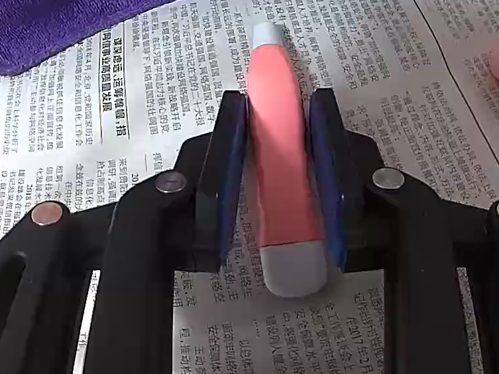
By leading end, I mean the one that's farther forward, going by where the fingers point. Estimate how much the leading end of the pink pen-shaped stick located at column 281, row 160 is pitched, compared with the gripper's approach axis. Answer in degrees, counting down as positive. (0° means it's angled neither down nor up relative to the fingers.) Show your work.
Ends: upper column 266, row 22; lower column 297, row 297
Axis, lower to upper (right, down, forward): x=-0.07, y=-0.96, z=0.26
Fingers: x=0.05, y=-0.66, z=0.75
Result: -33
